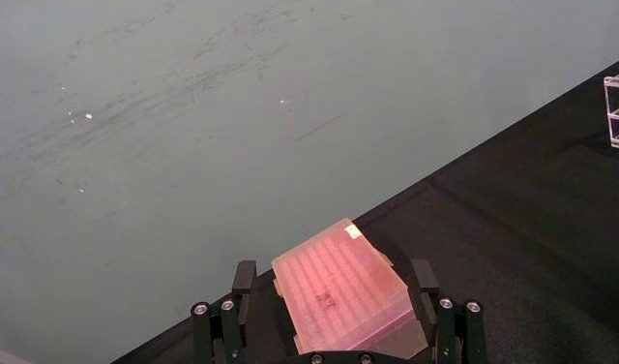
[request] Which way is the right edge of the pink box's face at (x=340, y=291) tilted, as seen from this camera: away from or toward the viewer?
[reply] toward
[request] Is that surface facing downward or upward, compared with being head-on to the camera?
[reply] up
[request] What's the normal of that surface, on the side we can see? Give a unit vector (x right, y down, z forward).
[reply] [-0.35, -0.82, -0.45]
